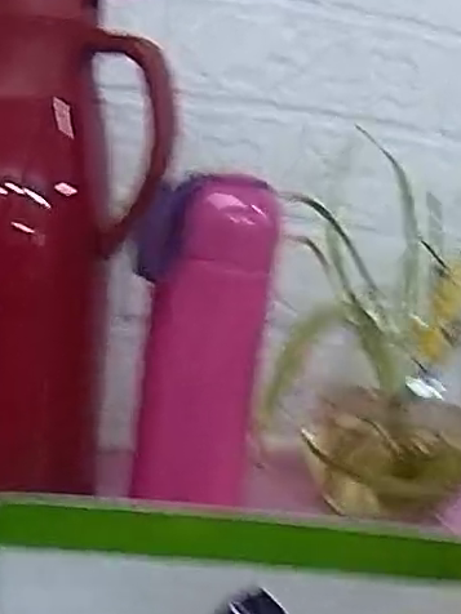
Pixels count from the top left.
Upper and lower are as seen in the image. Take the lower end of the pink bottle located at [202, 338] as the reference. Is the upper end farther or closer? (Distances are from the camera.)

closer

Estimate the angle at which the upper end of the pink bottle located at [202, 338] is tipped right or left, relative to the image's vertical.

right by 5°

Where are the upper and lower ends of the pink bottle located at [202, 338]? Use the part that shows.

[219, 172] and [191, 504]

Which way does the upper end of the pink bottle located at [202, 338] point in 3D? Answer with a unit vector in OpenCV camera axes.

[0.08, -0.98, -0.16]

